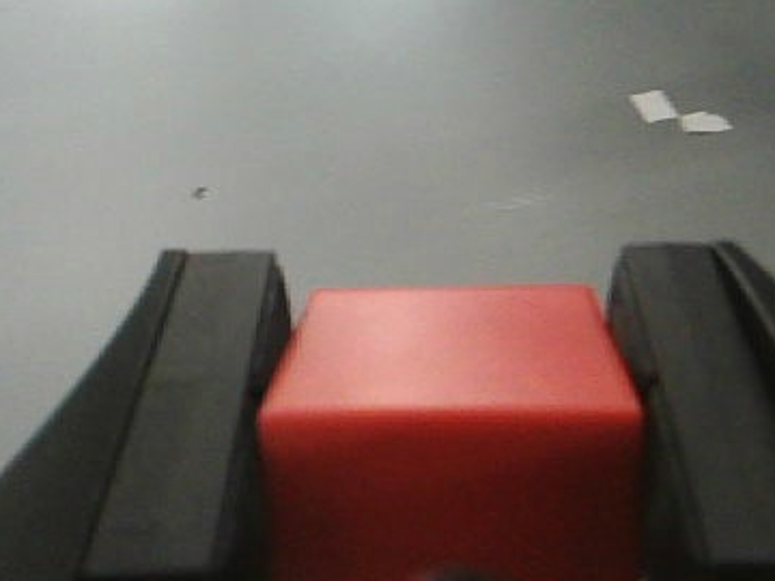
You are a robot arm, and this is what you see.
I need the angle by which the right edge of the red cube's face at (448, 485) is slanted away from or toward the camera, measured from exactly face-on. 0 degrees
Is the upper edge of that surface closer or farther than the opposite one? Closer
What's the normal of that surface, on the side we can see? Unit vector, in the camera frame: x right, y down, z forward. (-0.05, 0.54, -0.84)
